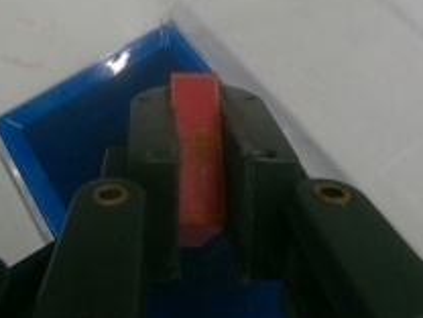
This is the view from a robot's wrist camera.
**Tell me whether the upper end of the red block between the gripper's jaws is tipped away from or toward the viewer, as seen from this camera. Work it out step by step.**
Ends: upper (195,73); lower (206,245)
Axis, lower to upper (right, down, forward): [-0.06, -0.93, 0.35]
Result: away

